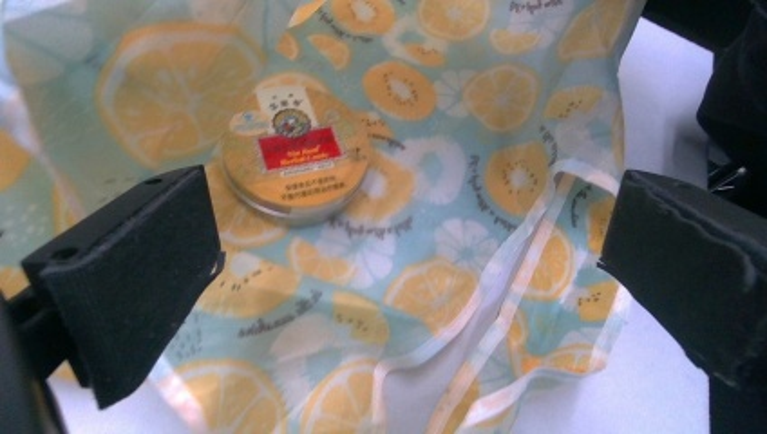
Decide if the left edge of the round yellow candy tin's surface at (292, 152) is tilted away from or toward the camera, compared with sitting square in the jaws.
toward
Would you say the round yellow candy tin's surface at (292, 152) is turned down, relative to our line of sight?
no
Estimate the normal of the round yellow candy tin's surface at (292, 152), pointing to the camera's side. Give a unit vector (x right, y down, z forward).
x=0.24, y=-0.43, z=-0.87
